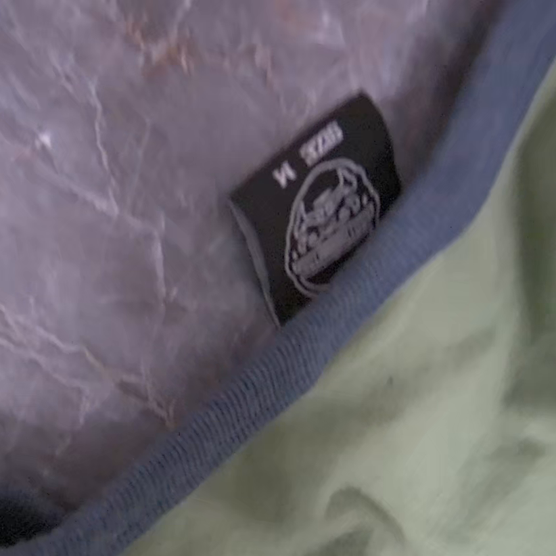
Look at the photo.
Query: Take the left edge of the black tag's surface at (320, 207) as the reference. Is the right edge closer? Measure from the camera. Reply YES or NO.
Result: NO
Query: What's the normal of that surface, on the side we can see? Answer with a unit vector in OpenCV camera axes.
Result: (0.49, 0.00, -0.87)
